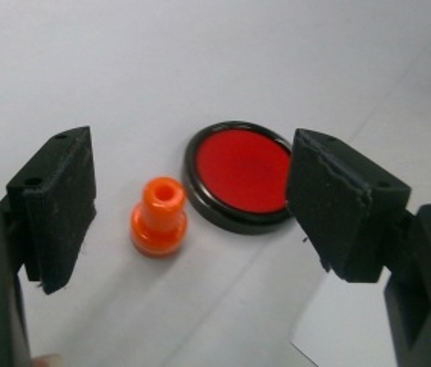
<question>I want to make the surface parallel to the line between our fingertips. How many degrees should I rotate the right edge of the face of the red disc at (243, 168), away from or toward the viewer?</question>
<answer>turn it 7 degrees toward the viewer</answer>
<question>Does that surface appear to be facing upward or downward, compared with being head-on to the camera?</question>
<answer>upward</answer>
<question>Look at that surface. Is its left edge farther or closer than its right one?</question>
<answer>closer</answer>
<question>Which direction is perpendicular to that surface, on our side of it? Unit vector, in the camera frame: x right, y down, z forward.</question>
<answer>(0.24, -0.56, -0.79)</answer>
